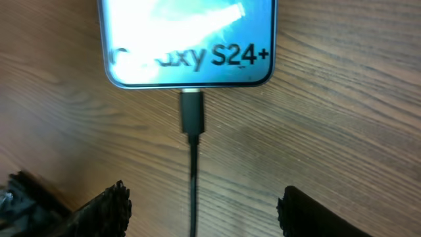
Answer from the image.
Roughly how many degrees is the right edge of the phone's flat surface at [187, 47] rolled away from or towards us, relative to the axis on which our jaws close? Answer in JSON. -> {"direction": "towards", "degrees": 2}
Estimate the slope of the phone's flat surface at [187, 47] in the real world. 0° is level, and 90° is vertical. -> 20°
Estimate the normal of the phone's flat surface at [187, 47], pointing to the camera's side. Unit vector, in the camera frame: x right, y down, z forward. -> (-0.04, 0.22, -0.97)
